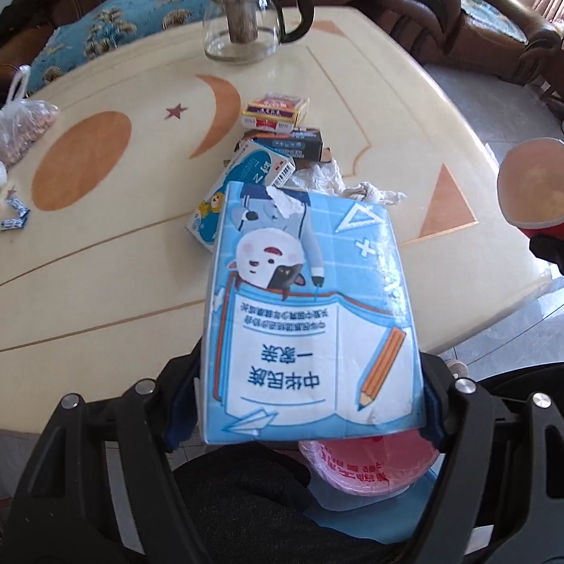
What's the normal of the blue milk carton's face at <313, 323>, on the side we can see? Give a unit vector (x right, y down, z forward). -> x=0.18, y=-0.42, z=-0.89
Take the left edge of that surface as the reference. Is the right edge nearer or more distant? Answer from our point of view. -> more distant
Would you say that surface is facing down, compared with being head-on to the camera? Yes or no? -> no
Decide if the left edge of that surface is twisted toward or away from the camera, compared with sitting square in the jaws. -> toward
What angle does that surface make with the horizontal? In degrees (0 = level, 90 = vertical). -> 15 degrees
